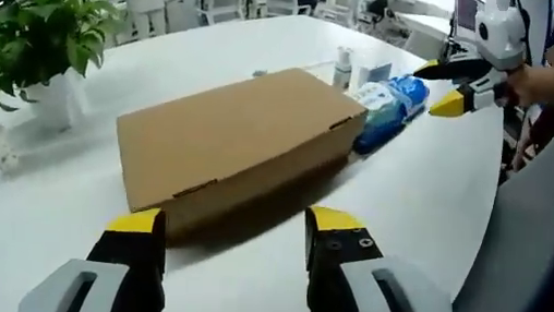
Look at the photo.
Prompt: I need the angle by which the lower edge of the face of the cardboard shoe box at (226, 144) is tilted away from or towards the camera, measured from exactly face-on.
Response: Towards by 46°.

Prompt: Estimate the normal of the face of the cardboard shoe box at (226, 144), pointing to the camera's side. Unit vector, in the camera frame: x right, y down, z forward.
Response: [0.08, -0.69, -0.72]

